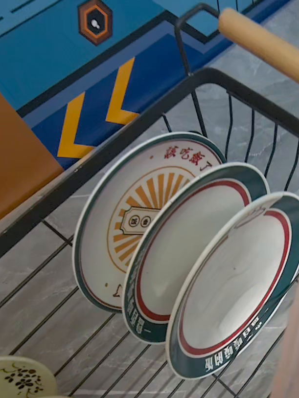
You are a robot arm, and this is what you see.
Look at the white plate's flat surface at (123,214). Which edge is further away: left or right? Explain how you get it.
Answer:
Normal (right, down, forward): (0.58, 0.43, -0.69)
Result: The right edge.
